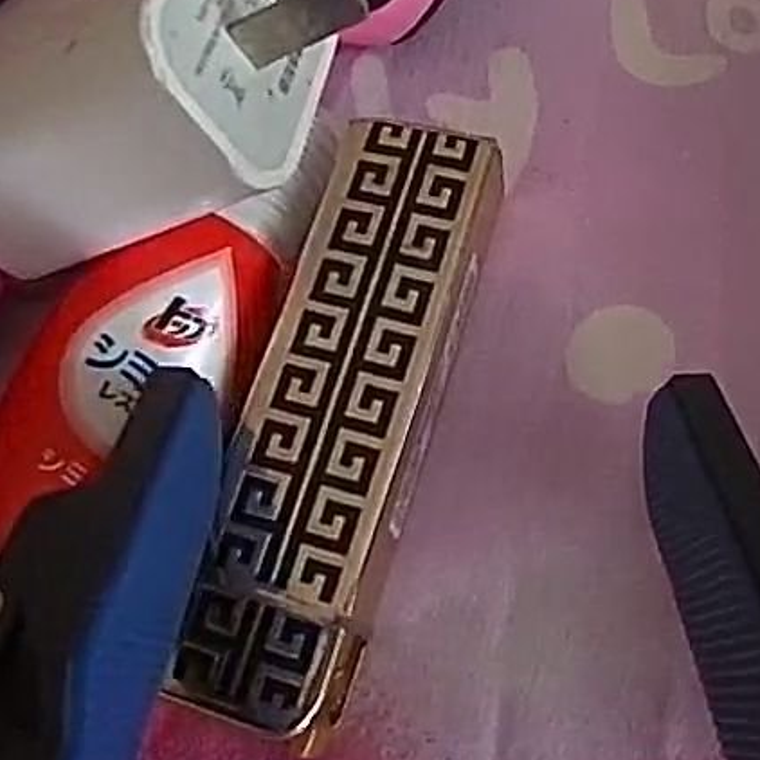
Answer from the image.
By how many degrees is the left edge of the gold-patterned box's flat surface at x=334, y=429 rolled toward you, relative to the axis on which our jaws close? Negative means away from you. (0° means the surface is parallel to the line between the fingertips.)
-1
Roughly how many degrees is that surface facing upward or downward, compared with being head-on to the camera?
up by 14 degrees
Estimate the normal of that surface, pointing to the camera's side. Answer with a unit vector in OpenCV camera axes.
x=-0.04, y=-0.29, z=-0.96
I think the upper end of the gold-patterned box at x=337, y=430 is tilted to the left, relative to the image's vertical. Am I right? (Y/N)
N
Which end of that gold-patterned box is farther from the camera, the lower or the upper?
upper
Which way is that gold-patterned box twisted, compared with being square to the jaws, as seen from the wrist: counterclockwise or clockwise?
CW
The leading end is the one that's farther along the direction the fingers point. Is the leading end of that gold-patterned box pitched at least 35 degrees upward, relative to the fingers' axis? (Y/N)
Y
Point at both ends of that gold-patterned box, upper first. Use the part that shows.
x=433, y=123 and x=241, y=735
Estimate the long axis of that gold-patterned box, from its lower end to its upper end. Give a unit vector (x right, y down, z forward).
x=0.28, y=-0.92, z=0.26
